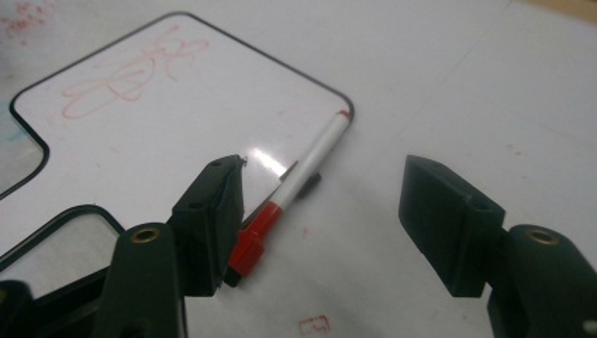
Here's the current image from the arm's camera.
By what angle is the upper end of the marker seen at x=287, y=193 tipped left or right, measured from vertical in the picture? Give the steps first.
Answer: Ends: upper x=348, y=111; lower x=222, y=280
Result: right by 37°
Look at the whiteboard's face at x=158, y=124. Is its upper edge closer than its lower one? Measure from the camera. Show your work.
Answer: Normal (right, down, forward): (-0.01, -0.55, -0.83)
Result: no
